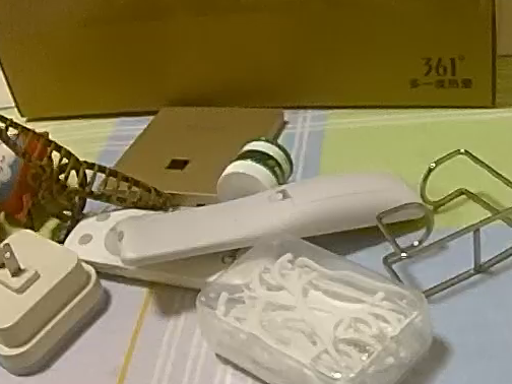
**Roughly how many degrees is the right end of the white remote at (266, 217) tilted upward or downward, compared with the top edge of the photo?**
12° upward

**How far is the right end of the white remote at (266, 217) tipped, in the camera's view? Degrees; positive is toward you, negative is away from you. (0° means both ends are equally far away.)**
-7

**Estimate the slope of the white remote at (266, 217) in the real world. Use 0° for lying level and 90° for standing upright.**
6°

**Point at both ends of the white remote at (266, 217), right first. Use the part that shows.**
(416, 187) and (118, 249)

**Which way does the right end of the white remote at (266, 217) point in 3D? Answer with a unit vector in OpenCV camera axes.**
[0.98, -0.19, 0.11]

